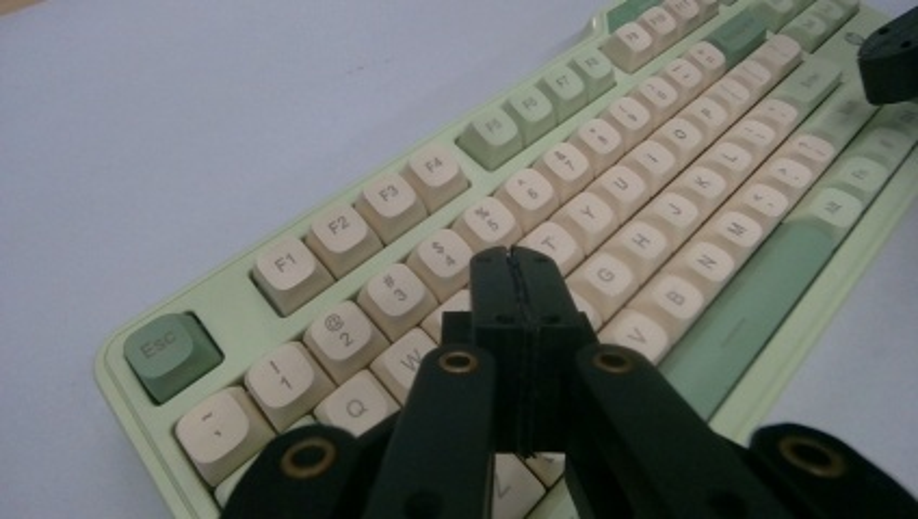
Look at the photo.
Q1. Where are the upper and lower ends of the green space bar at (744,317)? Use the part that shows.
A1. (814,226) and (680,400)

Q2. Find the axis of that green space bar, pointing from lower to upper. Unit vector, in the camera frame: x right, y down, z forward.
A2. [0.72, -0.57, 0.39]

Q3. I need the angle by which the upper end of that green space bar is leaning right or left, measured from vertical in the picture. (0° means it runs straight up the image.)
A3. 38° right.

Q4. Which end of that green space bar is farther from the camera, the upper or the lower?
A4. The upper end.

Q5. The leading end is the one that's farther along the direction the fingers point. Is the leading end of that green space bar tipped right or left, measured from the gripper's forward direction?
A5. Right.

